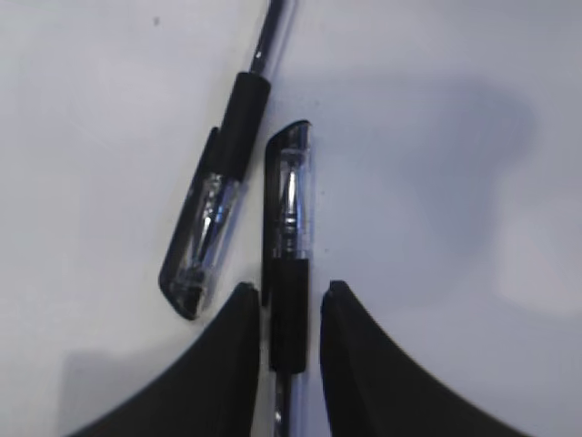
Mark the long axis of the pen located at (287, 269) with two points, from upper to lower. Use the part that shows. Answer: (288, 121) and (285, 436)
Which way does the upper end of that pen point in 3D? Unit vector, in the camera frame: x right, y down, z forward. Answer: x=0.01, y=-1.00, z=0.07
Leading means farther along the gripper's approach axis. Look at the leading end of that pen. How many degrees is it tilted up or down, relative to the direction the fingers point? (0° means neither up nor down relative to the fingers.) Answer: up by 60 degrees
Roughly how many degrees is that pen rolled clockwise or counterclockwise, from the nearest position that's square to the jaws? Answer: clockwise by 1 degree
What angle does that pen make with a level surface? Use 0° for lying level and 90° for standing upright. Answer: 1 degree
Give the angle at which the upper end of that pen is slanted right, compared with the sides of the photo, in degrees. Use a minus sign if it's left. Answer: 1
